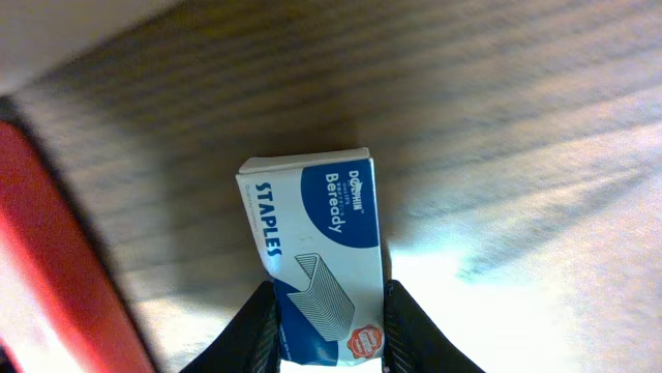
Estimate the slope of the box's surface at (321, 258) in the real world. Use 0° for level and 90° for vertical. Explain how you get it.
Normal (right, down, forward): [0.03, 0.27, -0.96]
Up: [0.03, 0.27, -0.96]
Result: 0 degrees

